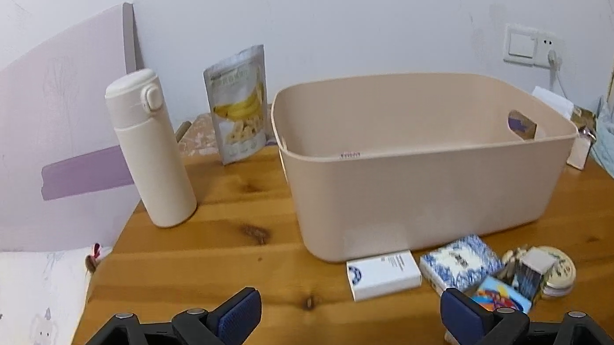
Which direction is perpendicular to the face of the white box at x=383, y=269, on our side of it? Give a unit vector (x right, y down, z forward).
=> (-0.13, -0.83, -0.55)
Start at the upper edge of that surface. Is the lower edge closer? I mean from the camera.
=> yes
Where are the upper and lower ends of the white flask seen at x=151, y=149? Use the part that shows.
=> x=129, y=73 and x=180, y=224
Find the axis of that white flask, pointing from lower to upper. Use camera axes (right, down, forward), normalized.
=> (-0.08, -0.83, -0.56)
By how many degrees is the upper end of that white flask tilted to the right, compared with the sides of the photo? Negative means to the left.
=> -19
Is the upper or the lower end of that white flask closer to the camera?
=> upper
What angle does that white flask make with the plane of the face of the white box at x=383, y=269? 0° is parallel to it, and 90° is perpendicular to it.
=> 87°
